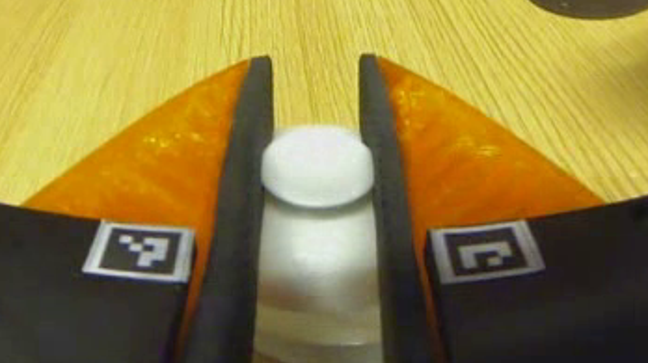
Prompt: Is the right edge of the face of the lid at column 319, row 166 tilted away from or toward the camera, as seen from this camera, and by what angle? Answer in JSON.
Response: {"direction": "toward", "degrees": 3}

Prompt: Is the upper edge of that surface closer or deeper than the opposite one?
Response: Deeper

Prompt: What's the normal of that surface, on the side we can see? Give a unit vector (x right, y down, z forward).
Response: (-0.03, -0.53, -0.85)

